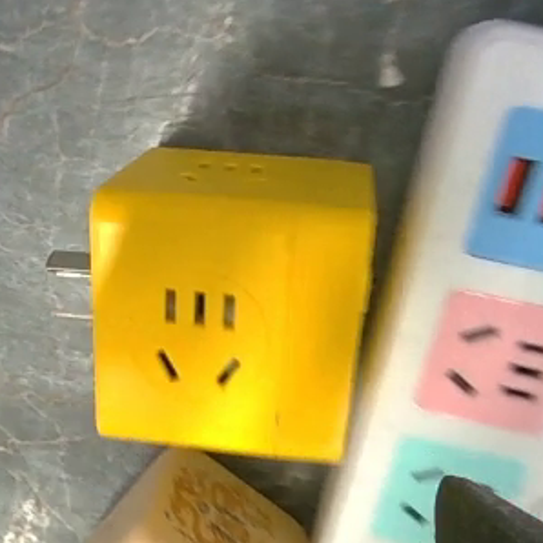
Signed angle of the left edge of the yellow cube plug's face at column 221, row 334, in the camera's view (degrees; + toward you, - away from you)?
-7
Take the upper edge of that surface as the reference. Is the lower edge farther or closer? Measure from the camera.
Farther
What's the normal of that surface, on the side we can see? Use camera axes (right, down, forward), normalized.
[-0.06, 0.30, -0.95]
